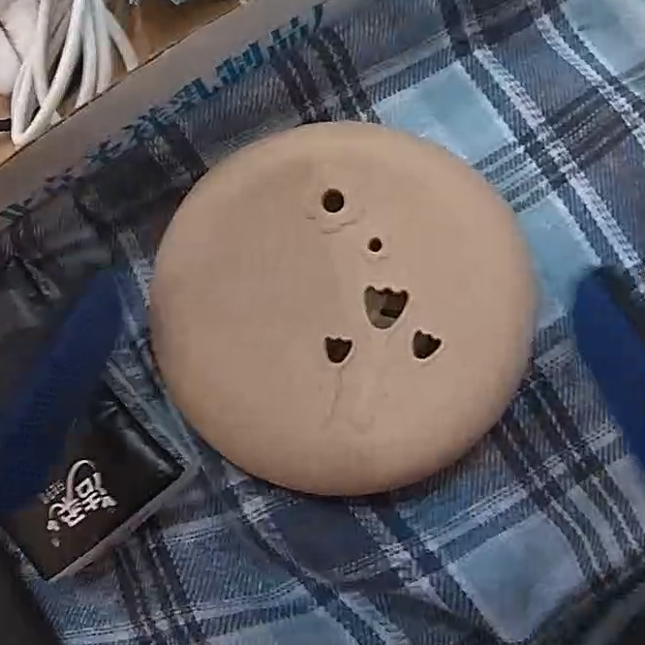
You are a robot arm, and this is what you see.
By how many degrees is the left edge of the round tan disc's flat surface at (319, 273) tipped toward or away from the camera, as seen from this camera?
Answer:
7° away from the camera.
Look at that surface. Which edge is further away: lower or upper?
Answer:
The upper edge.
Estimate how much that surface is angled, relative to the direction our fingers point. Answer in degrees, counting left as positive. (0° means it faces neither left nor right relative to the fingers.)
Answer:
7
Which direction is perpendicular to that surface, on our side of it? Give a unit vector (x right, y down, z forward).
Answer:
(-0.11, -0.09, -0.99)
